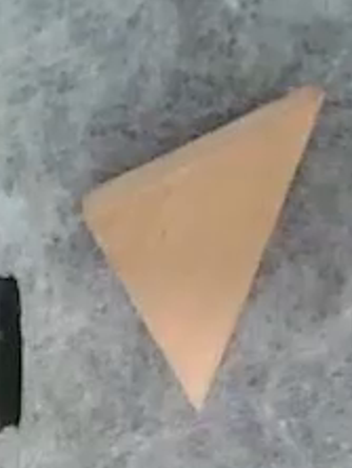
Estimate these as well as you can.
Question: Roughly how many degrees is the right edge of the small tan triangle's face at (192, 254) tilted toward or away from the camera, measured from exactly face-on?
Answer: 8 degrees away from the camera.

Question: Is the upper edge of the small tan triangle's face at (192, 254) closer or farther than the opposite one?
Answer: Closer.

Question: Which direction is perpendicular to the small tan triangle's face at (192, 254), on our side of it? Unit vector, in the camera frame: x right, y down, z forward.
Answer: x=0.11, y=0.38, z=-0.92

